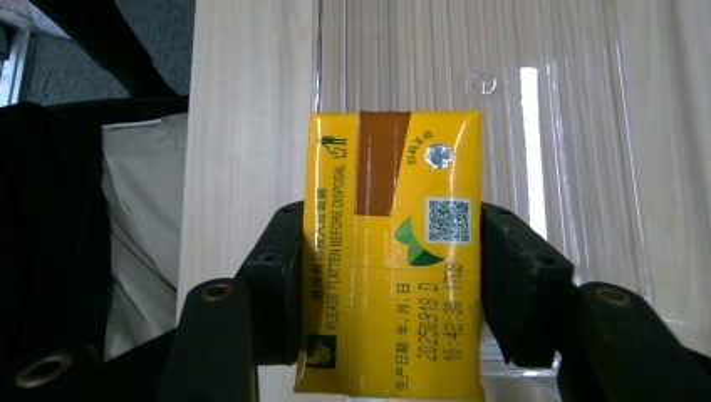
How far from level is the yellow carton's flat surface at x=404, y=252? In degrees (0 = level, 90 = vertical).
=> 6°
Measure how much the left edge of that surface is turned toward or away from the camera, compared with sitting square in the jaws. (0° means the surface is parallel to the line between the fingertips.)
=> away by 4°
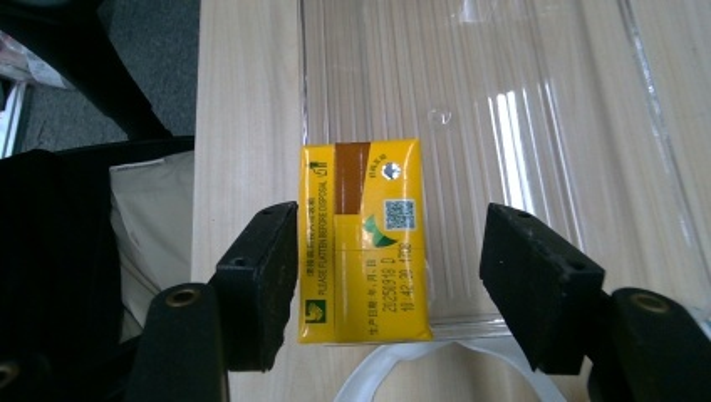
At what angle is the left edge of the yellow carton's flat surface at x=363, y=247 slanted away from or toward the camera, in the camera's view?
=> away by 3°
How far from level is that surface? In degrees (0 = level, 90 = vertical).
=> 2°
